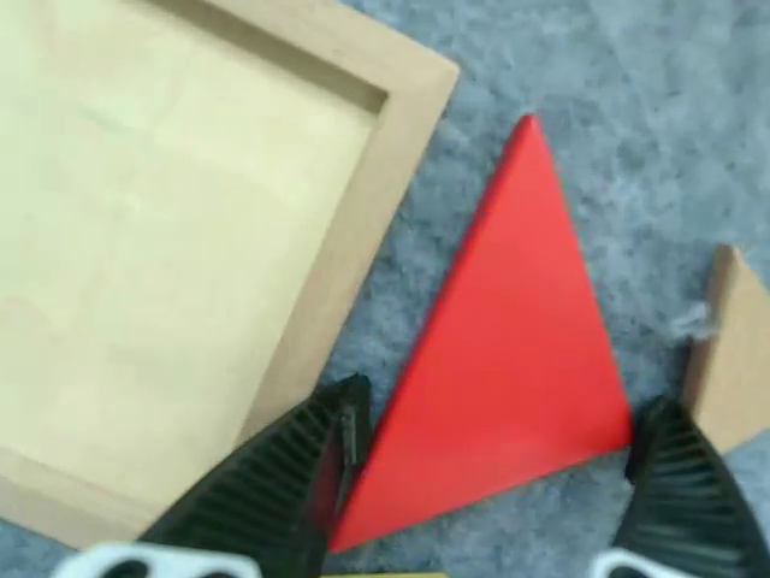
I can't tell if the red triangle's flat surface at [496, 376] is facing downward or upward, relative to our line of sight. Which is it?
Downward

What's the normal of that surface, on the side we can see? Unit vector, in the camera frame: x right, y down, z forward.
(-0.01, 0.24, -0.97)

